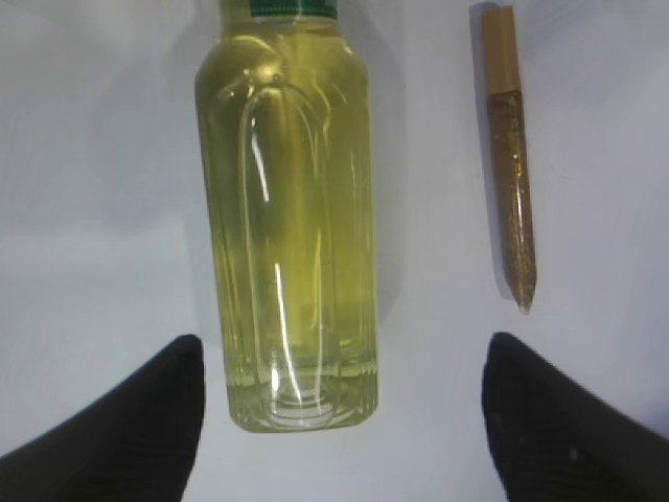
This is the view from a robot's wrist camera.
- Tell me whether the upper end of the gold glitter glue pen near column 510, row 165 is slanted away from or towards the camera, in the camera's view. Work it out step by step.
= Ends: upper column 495, row 9; lower column 525, row 313
Axis, lower to upper (right, down, forward): x=-0.19, y=-0.93, z=-0.30
Result: towards the camera
